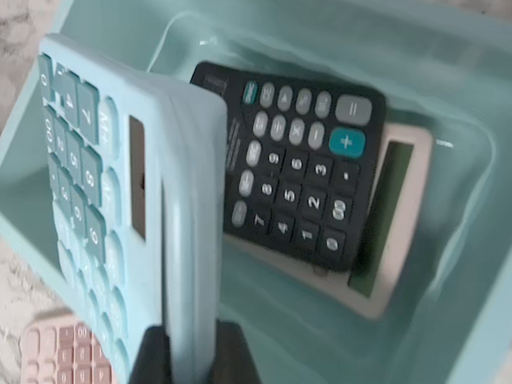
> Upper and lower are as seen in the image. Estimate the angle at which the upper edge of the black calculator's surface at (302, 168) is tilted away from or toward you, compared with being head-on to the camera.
Away by 4°
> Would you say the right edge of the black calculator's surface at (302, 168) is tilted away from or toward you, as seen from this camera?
Toward
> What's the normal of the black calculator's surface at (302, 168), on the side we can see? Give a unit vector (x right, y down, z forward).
(-0.33, -0.02, -0.94)
